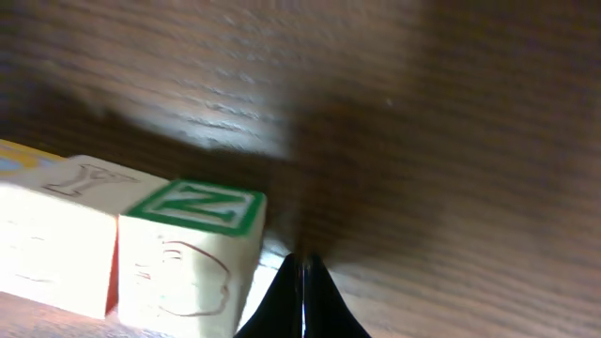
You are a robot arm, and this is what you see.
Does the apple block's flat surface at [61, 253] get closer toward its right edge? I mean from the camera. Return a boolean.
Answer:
true
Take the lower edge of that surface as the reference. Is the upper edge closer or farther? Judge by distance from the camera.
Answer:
closer
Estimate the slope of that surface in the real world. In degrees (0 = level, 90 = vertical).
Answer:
3°
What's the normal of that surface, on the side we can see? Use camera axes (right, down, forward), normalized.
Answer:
x=-0.10, y=0.23, z=-0.97
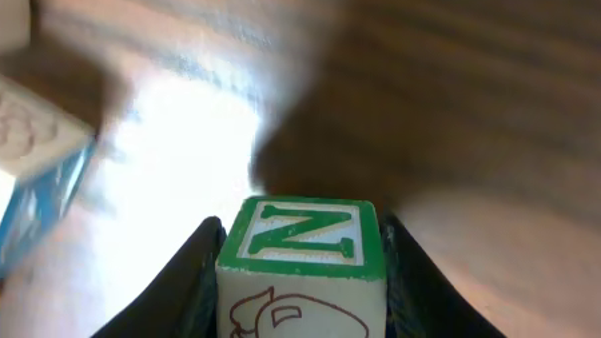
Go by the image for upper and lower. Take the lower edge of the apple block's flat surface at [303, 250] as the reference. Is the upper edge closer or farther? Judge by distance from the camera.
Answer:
farther
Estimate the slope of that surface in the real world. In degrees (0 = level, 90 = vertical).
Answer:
89°
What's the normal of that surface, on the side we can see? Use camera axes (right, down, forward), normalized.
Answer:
x=0.03, y=-0.90, z=-0.43
